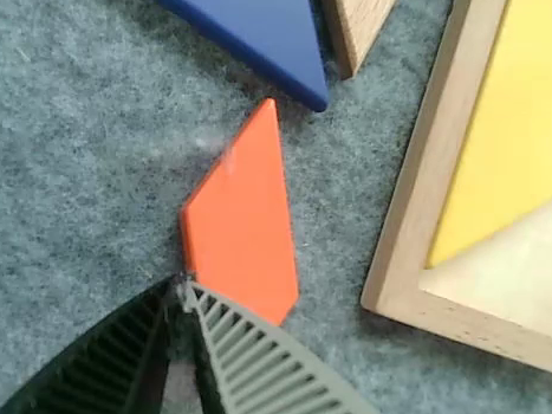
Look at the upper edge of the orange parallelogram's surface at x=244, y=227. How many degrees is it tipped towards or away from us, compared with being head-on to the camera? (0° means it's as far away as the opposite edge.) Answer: towards us by 3°
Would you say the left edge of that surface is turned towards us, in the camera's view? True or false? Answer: true
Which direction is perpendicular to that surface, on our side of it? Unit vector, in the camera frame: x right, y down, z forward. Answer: x=0.38, y=0.02, z=-0.93
